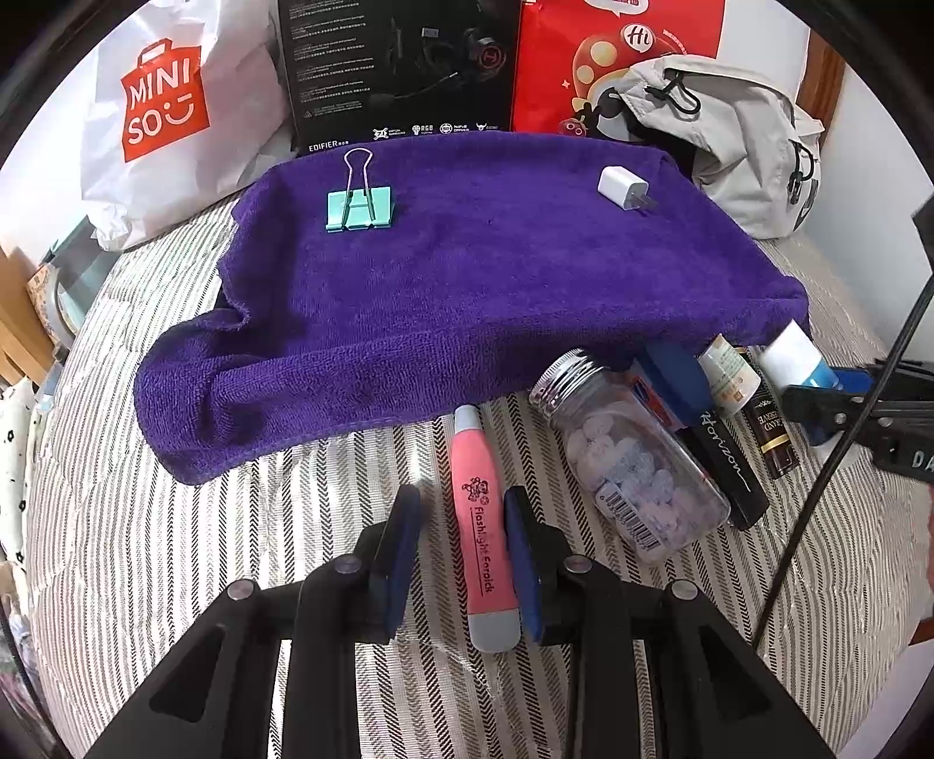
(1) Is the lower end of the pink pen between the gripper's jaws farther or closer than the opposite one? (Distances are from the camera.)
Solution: closer
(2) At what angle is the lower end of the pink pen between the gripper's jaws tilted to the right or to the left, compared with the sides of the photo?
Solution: right by 7°
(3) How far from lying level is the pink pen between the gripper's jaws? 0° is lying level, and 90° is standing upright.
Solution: 1°
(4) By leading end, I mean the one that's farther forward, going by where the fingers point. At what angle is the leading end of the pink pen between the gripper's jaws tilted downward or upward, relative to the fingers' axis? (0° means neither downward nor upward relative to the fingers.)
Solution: up by 45°
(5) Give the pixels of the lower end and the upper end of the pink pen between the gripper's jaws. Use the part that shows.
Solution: (496, 652) and (465, 405)
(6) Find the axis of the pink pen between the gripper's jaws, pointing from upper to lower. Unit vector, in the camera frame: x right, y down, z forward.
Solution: x=0.11, y=0.83, z=-0.55
